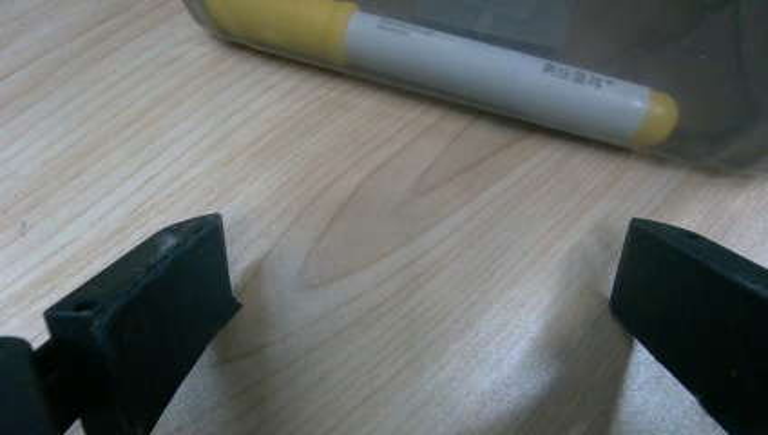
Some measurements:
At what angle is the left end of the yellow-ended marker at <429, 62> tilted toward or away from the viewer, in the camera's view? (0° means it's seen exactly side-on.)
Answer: 7° away
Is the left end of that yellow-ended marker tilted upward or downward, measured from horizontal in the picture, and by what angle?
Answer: 13° up
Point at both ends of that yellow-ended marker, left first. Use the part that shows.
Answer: <185, 6> and <677, 122>
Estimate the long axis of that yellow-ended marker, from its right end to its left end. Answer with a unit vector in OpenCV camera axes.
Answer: [-0.96, -0.27, 0.10]
